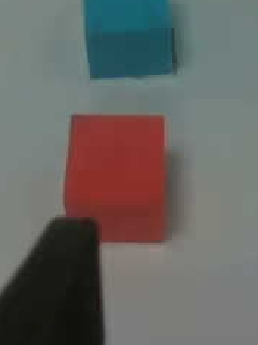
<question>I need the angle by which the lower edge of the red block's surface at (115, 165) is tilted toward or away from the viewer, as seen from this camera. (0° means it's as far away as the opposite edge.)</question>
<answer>Toward the viewer by 26°.</answer>
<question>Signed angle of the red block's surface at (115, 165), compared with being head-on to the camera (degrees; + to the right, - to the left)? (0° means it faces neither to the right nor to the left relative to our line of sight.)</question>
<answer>-3</answer>
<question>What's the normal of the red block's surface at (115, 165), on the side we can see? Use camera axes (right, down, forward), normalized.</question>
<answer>x=-0.03, y=-0.44, z=-0.90</answer>
